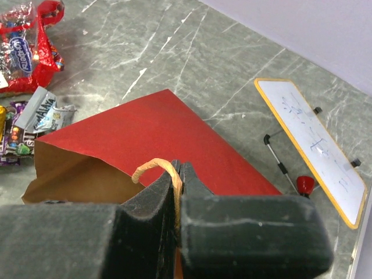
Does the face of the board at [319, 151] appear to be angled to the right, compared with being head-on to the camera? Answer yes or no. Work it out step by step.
Normal (right, down, forward): (0.58, -0.49, -0.65)
Result: Yes
